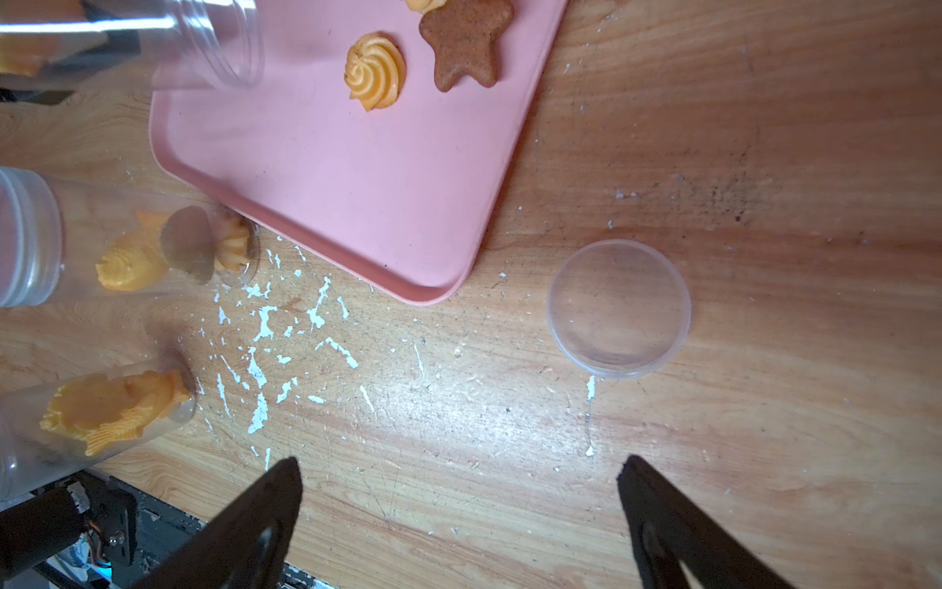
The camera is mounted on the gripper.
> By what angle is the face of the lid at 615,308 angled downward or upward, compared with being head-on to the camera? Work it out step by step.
Normal (right, down, forward): x=-0.33, y=0.09, z=-0.94
Result: down by 8 degrees
